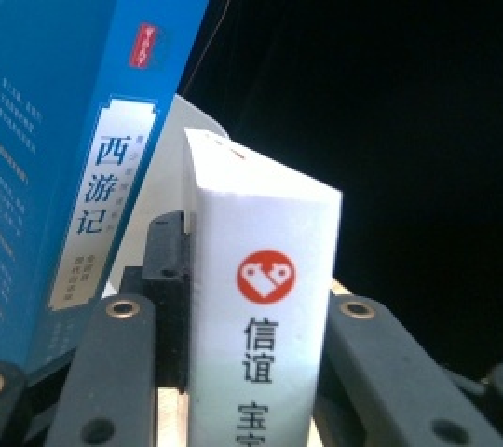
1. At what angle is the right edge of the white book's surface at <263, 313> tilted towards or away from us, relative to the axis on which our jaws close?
2 degrees towards
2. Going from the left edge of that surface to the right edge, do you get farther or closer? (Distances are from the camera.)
farther
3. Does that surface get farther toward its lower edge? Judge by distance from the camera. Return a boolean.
true
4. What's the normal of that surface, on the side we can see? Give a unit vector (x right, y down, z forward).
[0.14, 0.21, -0.97]
